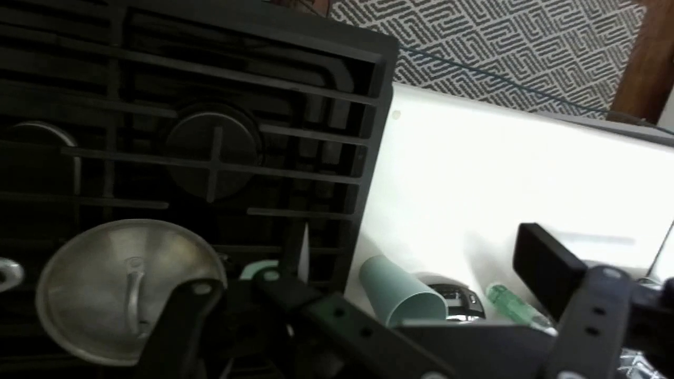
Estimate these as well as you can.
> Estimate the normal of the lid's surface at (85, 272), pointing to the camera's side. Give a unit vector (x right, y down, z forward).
x=0.29, y=0.28, z=-0.92
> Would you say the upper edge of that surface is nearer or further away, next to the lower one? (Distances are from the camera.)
nearer
